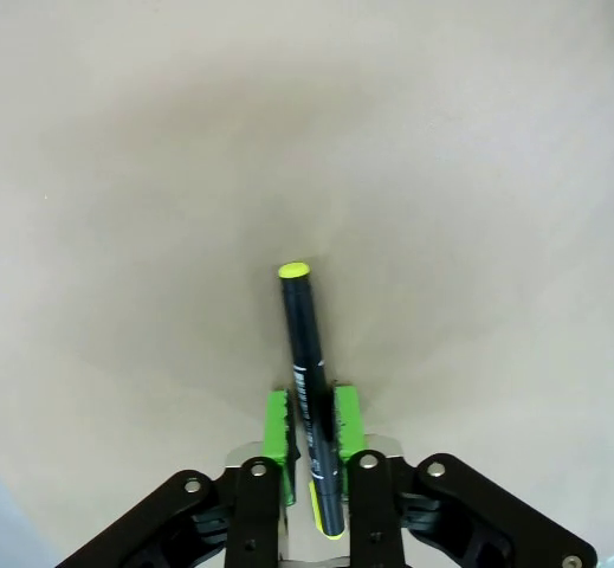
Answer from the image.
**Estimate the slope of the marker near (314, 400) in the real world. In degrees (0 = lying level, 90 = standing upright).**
3°

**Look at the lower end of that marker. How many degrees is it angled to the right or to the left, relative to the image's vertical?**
right by 8°

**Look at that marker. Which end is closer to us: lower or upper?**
upper

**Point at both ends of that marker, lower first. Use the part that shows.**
(333, 538) and (293, 262)

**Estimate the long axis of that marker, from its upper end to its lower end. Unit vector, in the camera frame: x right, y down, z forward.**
[0.13, 0.94, 0.30]

